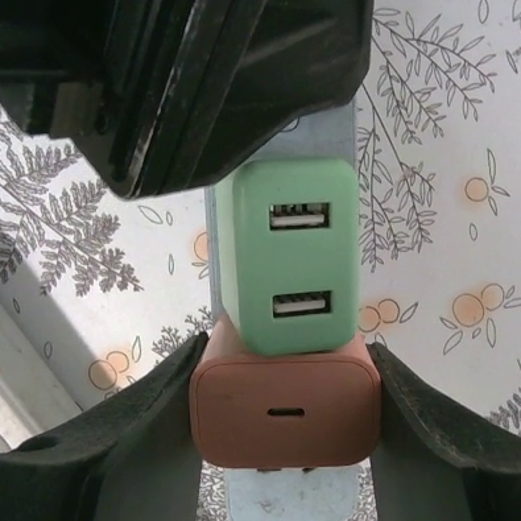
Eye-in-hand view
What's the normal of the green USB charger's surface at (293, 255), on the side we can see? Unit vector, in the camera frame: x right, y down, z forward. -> [0.08, 0.17, -0.98]
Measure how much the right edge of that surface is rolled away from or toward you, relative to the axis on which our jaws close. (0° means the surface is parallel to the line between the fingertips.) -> 8 degrees away
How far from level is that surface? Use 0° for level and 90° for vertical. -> 4 degrees
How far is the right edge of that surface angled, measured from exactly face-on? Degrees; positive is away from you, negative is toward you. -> 8
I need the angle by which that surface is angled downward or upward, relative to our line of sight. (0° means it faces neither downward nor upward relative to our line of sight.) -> 9 degrees down
